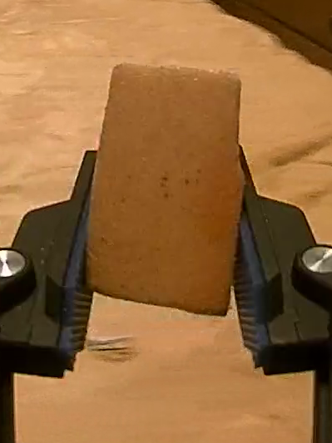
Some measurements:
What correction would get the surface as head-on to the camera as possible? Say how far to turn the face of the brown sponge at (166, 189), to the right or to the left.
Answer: turn it right by 2 deg
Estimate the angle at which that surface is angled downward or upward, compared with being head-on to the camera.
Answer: up by 16 deg
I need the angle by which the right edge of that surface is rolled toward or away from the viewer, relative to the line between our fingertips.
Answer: toward by 3 deg
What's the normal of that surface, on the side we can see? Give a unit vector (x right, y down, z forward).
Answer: (-0.03, -0.21, -0.98)
